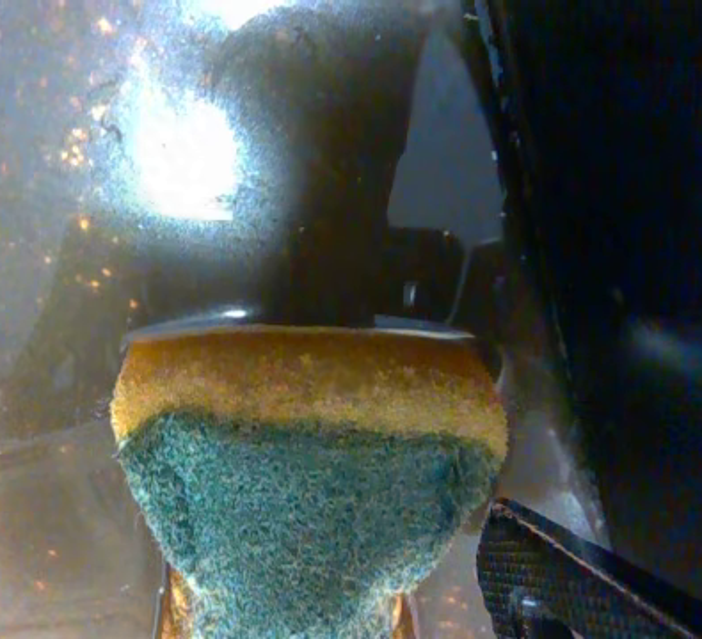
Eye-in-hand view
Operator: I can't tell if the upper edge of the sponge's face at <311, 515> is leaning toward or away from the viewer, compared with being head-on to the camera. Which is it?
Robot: toward the viewer
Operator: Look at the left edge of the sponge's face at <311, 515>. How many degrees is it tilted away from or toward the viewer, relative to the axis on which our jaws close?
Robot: 5 deg away from the viewer
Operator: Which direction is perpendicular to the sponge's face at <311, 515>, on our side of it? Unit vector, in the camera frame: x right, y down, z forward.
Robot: [0.15, 0.34, -0.93]
